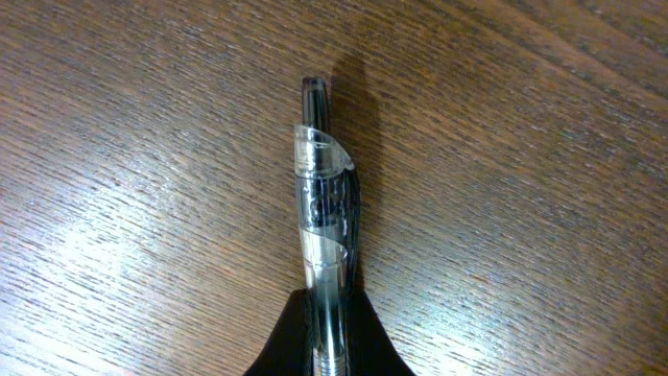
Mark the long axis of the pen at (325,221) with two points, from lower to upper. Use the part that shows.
(336,375) and (316,77)
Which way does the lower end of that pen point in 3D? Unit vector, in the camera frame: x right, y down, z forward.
x=0.06, y=0.97, z=0.22
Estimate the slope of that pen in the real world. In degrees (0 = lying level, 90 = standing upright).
7 degrees
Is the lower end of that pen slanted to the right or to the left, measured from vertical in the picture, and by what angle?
4 degrees to the right
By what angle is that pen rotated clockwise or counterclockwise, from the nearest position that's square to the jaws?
4 degrees counterclockwise
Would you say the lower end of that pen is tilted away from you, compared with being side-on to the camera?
yes
